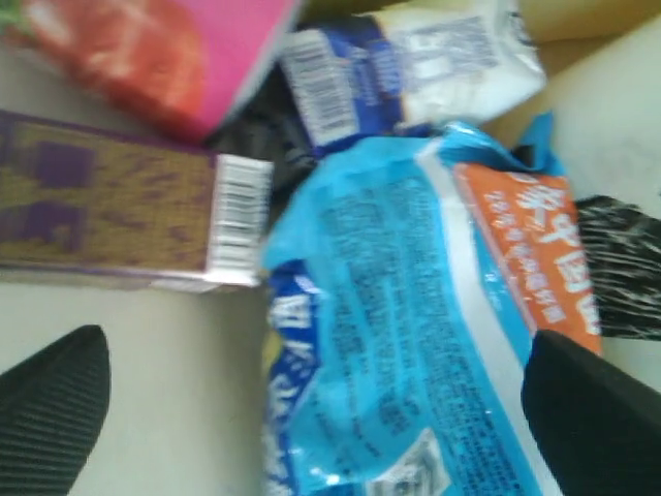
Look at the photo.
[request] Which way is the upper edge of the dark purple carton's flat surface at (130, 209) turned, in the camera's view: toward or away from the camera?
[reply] away
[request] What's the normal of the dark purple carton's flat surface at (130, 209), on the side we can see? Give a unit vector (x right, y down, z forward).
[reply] x=0.47, y=-0.11, z=-0.87
